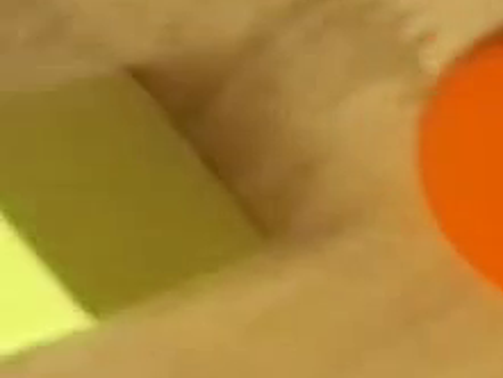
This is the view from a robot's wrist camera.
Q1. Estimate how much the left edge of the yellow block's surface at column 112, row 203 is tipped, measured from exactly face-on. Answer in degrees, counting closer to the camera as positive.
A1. 41

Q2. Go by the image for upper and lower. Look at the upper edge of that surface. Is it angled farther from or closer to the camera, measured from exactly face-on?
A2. Farther from the camera.

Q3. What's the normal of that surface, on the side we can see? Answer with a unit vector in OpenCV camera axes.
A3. (0.66, -0.31, -0.69)

